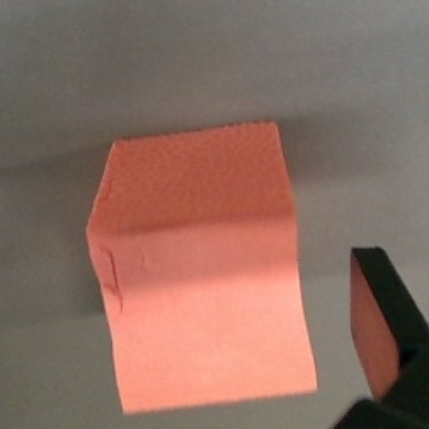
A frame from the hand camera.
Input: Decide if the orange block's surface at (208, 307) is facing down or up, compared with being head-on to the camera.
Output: Down.
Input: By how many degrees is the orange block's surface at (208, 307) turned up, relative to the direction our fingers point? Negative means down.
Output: -6
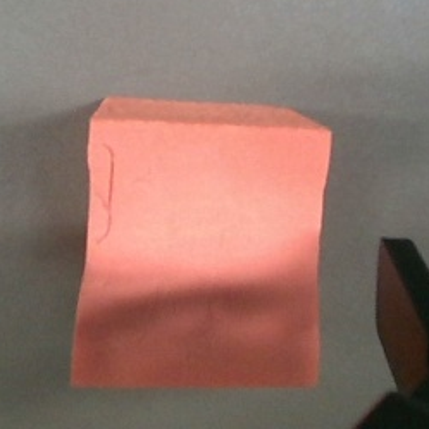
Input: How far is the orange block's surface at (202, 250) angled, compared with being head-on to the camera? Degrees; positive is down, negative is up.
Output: 17
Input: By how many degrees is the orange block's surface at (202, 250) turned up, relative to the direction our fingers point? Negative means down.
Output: 7
